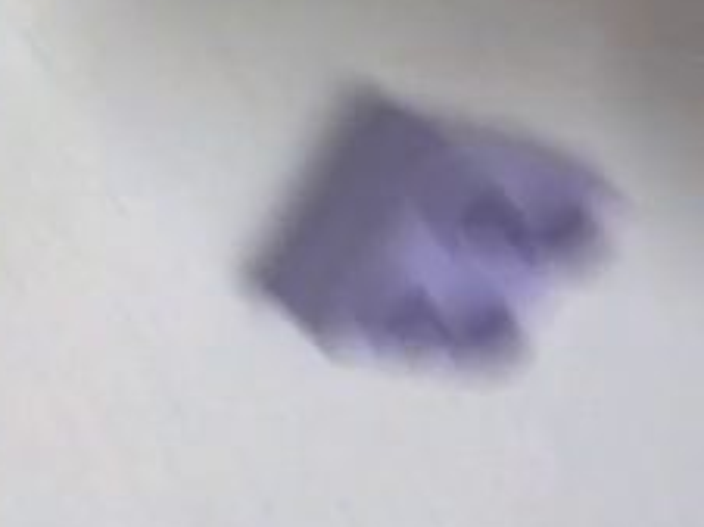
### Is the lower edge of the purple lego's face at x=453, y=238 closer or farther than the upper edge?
farther

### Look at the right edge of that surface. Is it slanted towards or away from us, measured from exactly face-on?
away

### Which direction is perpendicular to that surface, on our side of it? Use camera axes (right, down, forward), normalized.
x=0.53, y=0.54, z=-0.65

